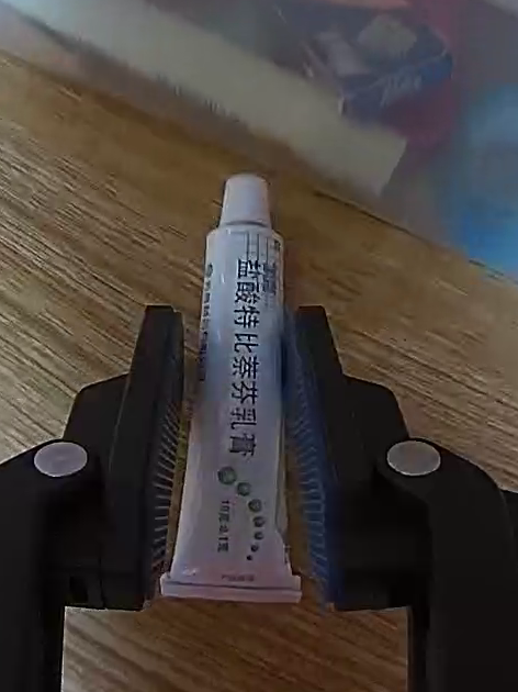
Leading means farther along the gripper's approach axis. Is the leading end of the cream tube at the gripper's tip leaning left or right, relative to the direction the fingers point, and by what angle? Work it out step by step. Ends: upper (244, 176); lower (229, 601)
Axis, lower to upper (right, down, forward): [0.01, -0.88, 0.47]
Fingers: [-0.05, -0.50, 0.86]
Result: 3° right
